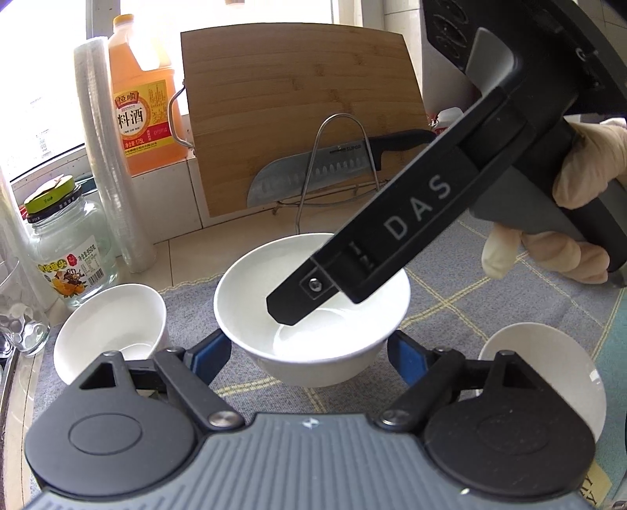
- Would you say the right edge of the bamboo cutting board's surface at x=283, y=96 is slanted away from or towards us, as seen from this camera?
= away
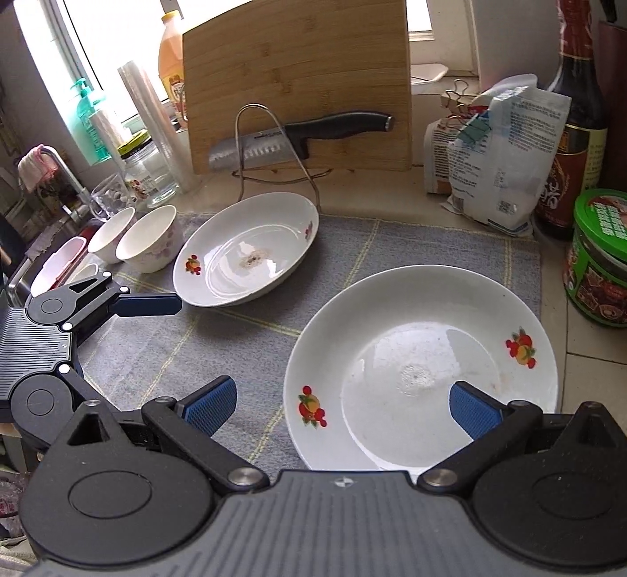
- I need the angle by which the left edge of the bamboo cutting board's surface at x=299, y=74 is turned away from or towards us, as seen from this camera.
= away by 35°
